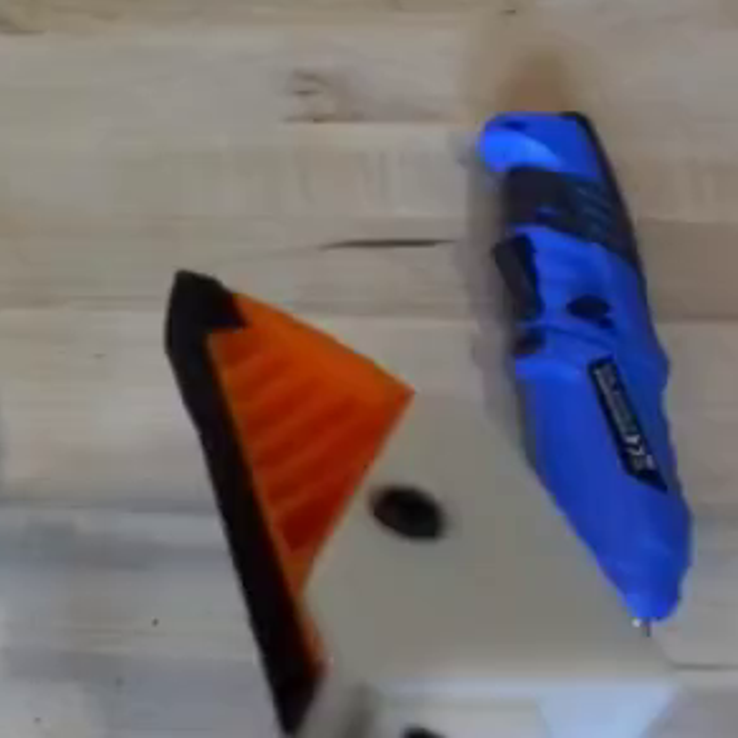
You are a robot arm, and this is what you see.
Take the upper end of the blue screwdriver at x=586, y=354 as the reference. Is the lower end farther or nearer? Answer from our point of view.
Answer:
nearer
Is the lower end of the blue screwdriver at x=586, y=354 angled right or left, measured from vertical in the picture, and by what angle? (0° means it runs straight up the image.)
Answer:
13° right
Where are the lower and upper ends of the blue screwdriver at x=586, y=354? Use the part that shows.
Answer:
x=646, y=625 and x=531, y=107
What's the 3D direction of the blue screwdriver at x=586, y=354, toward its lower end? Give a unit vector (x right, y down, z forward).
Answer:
x=0.12, y=0.98, z=-0.16
